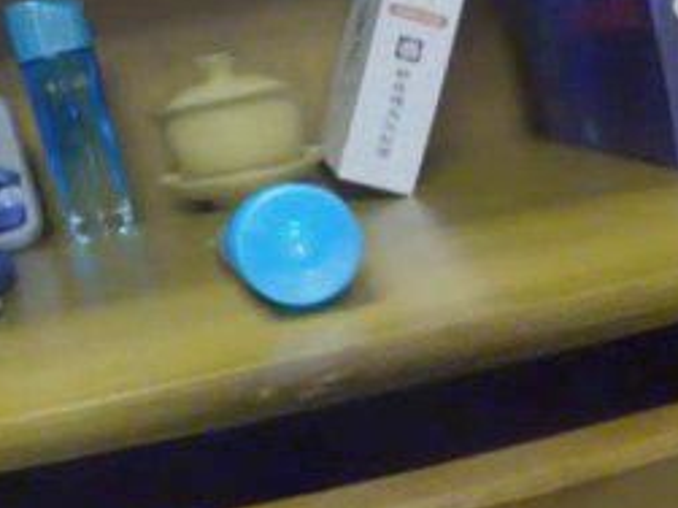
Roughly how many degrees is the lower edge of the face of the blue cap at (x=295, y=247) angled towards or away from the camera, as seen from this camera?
0°

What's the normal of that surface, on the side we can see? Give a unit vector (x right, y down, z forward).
x=0.03, y=0.01, z=-1.00

